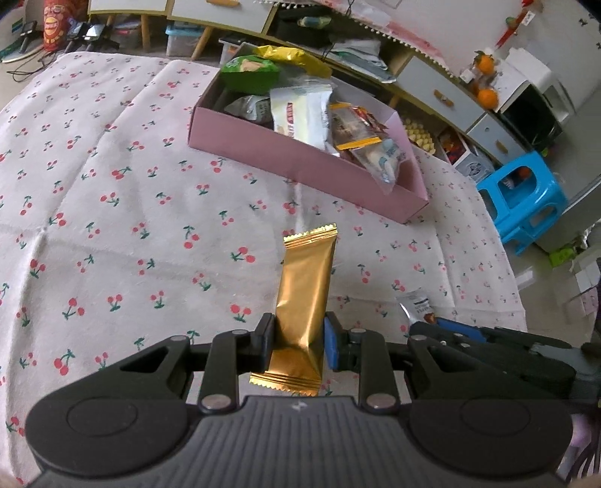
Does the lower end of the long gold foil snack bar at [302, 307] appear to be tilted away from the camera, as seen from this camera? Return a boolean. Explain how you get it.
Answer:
Ends: lower [292, 393]; upper [311, 221]
Axis, upper to lower (right, down, forward): x=-0.11, y=0.88, z=-0.47
Result: false
